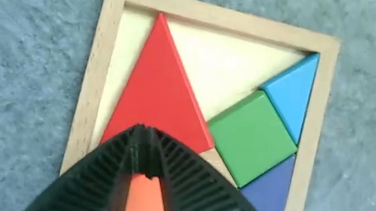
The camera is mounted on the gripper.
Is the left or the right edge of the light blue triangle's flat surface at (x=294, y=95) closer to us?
the left edge
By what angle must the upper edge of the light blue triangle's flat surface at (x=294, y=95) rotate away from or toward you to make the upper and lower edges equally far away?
0 degrees
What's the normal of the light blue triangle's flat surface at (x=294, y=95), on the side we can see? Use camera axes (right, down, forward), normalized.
(0.21, 0.05, -0.98)
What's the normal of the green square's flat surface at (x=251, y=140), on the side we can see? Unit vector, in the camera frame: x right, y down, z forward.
(0.19, 0.05, -0.98)
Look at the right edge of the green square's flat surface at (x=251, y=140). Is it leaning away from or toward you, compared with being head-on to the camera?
away from me
